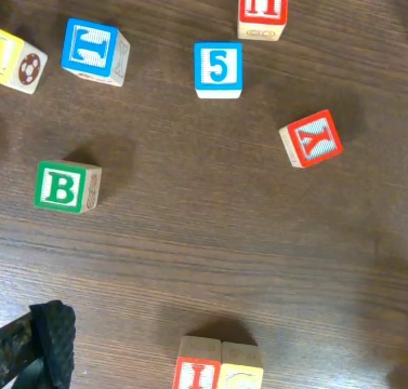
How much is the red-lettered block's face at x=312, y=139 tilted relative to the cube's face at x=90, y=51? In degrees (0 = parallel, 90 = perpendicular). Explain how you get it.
Normal (right, down, forward): (-0.09, 0.12, -0.99)
Other normal: (-0.05, 0.11, -0.99)
Result: 2 degrees
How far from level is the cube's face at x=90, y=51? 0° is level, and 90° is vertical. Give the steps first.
Normal (right, down, forward): (-0.05, 0.11, -0.99)
Up: (-0.06, 0.11, -0.99)
Result: 0 degrees
